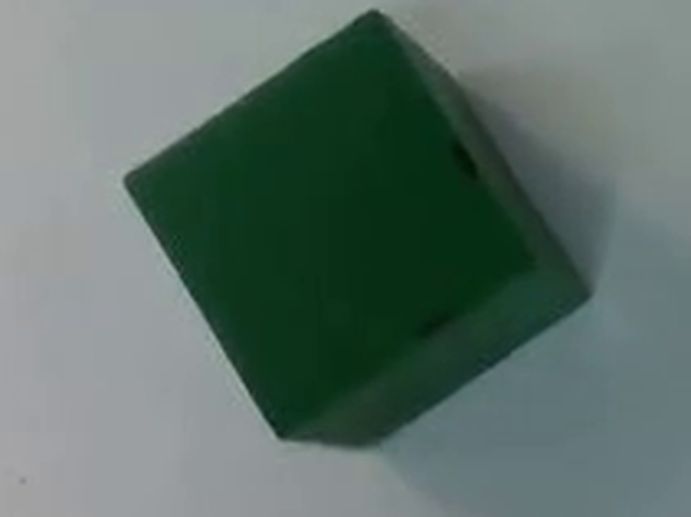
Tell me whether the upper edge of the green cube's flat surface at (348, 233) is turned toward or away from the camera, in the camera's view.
away
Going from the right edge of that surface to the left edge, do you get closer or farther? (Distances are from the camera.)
farther
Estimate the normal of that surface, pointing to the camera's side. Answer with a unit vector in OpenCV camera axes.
[-0.29, -0.13, -0.95]
